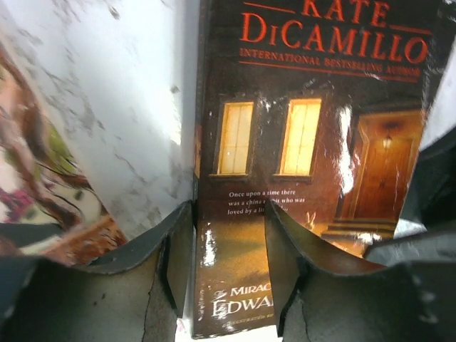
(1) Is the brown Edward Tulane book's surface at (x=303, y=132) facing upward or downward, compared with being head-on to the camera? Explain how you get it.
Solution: Normal (right, down, forward): [0.23, 0.32, -0.92]
Result: downward
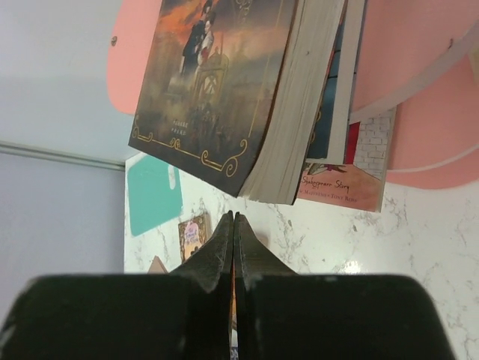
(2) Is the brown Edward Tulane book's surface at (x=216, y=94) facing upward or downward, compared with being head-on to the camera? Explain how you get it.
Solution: Normal (right, down, forward): [-0.75, -0.15, -0.64]
Result: upward
